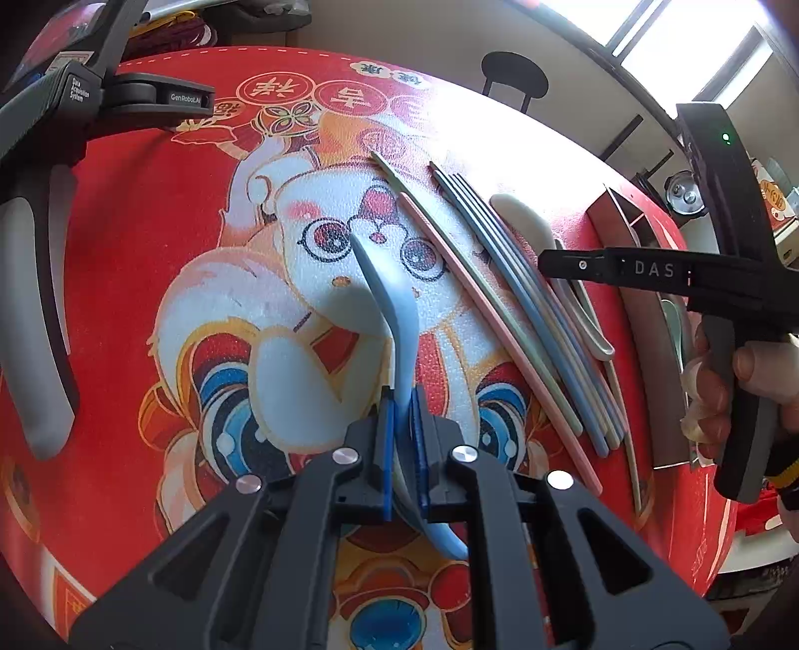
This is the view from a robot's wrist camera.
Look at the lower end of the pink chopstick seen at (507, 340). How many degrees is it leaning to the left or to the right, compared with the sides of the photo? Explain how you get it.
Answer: Ends: lower (597, 495); upper (399, 193)
Result: 33° to the right.
